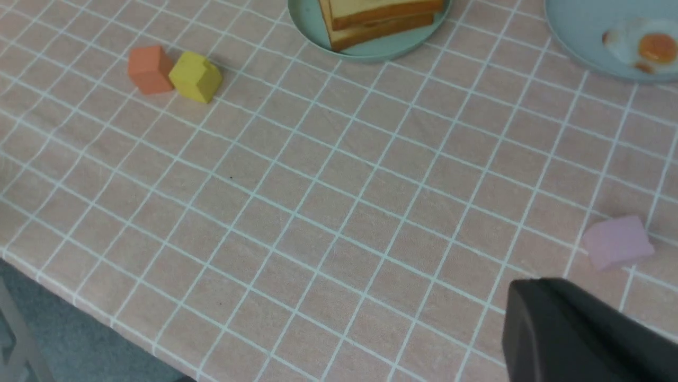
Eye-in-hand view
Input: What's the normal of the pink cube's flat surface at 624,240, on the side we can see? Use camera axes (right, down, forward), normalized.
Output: [-0.13, -0.44, -0.89]
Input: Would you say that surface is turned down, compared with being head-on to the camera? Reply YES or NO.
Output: NO
